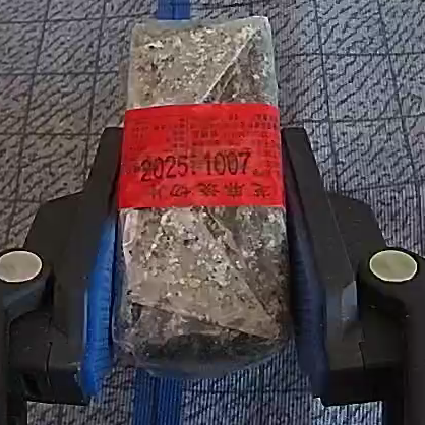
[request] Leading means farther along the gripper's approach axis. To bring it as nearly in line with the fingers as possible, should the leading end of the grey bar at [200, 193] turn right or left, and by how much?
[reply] Turn it 1 degree right
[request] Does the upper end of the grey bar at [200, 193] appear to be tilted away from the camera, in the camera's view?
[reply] Yes
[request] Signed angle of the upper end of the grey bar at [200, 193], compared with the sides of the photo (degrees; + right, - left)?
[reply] -1
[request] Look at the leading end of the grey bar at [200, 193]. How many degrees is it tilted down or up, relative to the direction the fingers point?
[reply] 36 degrees up
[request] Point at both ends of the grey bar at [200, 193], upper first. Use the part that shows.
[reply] [197, 18] and [203, 367]
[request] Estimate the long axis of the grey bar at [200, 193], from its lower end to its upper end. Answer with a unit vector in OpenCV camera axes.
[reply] x=-0.03, y=-0.95, z=0.32
